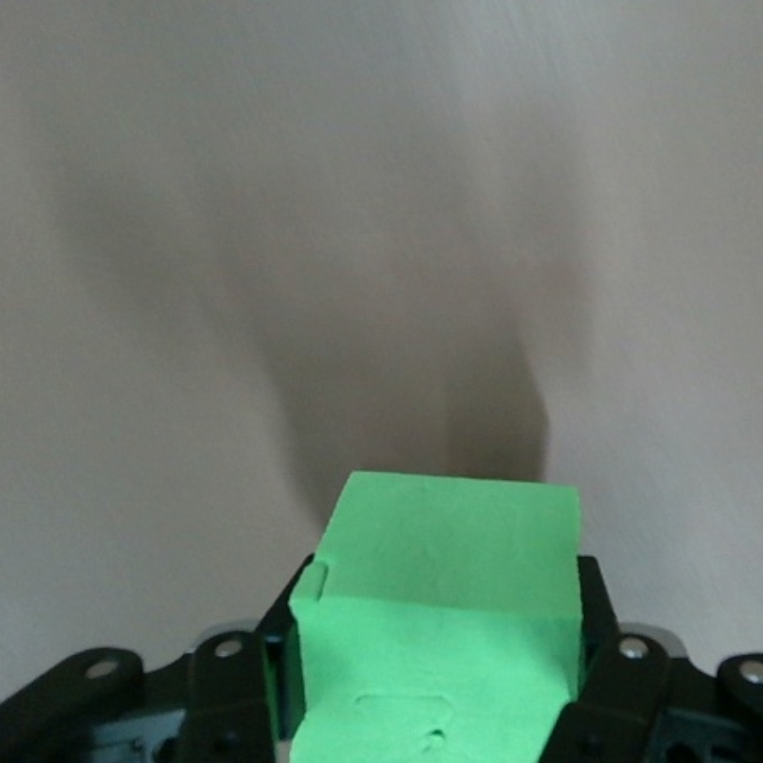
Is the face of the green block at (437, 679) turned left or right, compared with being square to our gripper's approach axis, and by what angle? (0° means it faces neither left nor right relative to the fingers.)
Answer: 0°
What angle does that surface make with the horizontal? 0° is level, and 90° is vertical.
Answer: 1°
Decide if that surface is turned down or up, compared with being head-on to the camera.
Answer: down
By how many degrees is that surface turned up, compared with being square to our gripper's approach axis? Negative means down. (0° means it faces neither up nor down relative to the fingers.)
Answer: -10
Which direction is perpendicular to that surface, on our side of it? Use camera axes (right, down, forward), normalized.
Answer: x=-0.16, y=0.29, z=-0.94
